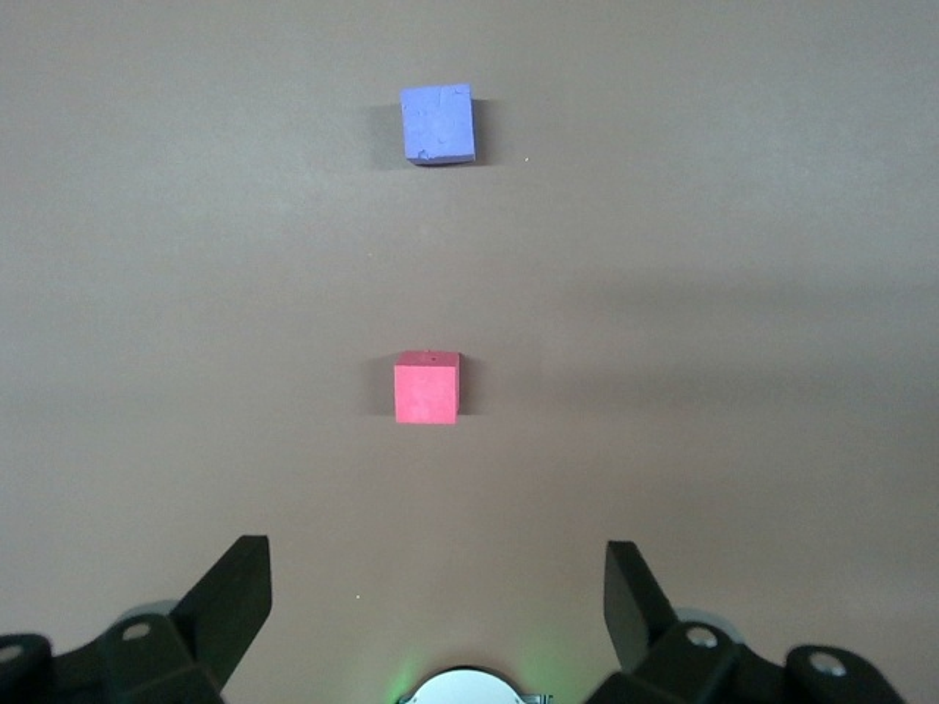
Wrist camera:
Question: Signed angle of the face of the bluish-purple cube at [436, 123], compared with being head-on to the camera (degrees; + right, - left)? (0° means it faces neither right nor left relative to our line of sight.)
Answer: -4

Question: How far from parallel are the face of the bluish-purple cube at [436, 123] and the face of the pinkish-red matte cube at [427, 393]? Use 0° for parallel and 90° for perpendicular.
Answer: 5°

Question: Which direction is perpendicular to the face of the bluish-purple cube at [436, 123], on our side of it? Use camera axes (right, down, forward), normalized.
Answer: (-0.02, 0.23, -0.97)

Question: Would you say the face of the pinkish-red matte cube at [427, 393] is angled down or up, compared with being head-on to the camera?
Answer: down

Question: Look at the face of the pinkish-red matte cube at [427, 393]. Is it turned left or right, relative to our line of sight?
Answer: left

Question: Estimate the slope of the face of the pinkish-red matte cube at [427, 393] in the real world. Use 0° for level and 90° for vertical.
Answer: 4°

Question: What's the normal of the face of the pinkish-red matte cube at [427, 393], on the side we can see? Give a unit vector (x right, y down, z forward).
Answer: (-0.10, 0.26, -0.96)

